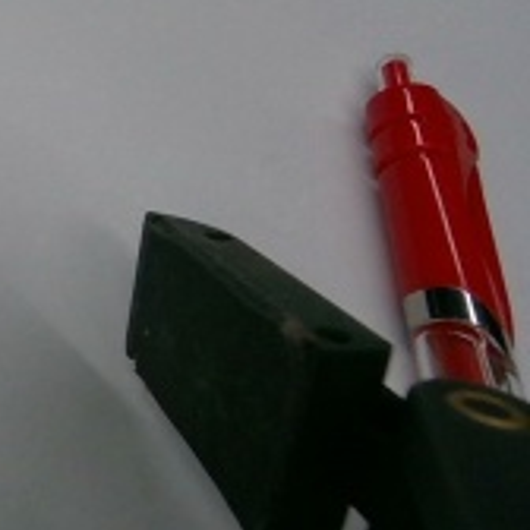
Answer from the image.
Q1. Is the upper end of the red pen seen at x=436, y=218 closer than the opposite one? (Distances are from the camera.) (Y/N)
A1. N

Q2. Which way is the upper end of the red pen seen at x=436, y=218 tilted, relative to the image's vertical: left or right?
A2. left

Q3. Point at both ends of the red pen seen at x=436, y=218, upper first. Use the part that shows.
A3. x=395, y=56 and x=481, y=392

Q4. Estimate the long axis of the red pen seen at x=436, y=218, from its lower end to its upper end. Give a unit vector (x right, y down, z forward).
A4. [-0.05, -0.87, 0.49]

